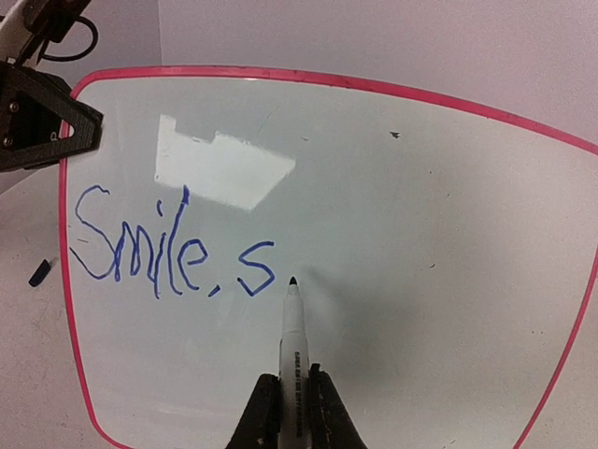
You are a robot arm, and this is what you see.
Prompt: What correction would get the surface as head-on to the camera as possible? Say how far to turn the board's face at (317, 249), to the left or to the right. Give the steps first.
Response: Normal (right, down, forward): [-0.05, 0.17, -0.98]
Result: 0°

